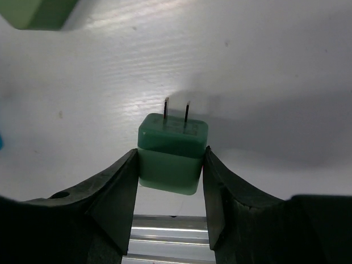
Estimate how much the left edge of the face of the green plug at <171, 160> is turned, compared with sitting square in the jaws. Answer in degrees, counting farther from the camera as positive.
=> 8
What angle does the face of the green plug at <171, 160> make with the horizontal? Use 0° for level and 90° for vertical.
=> 7 deg.
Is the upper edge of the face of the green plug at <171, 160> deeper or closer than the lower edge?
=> Closer.
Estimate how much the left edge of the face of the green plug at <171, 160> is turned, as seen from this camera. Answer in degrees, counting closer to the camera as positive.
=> -13
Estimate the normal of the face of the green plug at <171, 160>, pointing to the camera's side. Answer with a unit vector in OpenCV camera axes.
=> (-0.16, 0.47, -0.87)
